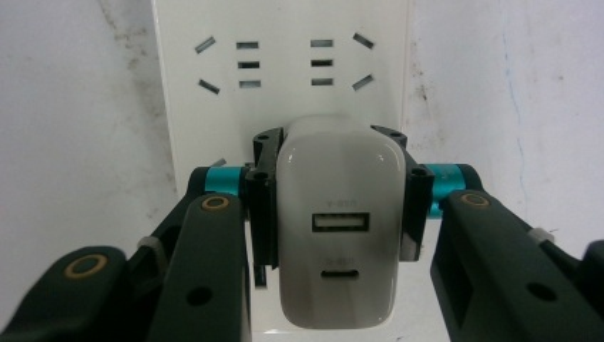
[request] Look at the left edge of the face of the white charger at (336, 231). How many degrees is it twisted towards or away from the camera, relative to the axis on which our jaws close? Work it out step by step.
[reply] Normal (right, down, forward): (0.00, 0.26, -0.97)
Line between the fingertips: (1.00, 0.01, 0.01)
Result: 0 degrees
